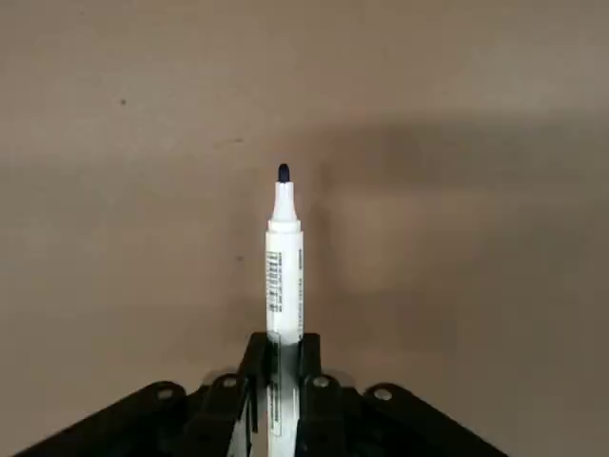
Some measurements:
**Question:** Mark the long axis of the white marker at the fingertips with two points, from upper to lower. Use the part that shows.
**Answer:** 286,164 and 284,456

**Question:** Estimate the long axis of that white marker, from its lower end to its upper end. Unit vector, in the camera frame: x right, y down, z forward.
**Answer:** (0.01, -1.00, -0.06)

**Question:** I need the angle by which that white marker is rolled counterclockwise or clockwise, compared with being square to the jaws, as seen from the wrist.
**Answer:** CW by 1 deg

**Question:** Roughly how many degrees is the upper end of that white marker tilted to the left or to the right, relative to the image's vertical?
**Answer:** 0 deg

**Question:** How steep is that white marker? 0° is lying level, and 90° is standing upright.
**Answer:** 9 deg

